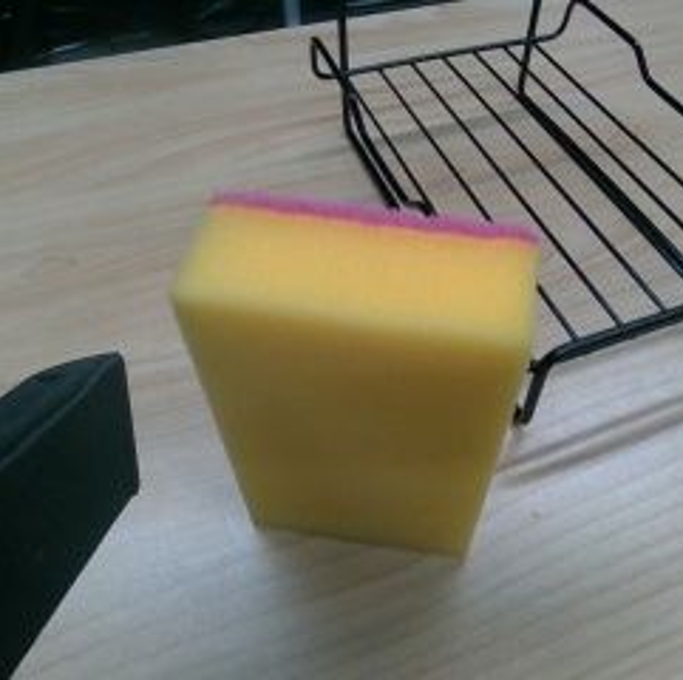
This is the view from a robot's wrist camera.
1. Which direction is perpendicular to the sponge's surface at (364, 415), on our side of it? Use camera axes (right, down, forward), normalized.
(-0.18, 0.77, -0.61)
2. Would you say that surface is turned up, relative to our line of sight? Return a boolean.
false
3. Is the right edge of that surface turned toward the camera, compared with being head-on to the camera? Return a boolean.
true
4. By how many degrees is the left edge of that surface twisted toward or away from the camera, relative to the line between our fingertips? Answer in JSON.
{"direction": "away", "degrees": 8}
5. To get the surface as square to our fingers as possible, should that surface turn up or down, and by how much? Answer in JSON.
{"turn": "up", "degrees": 34}
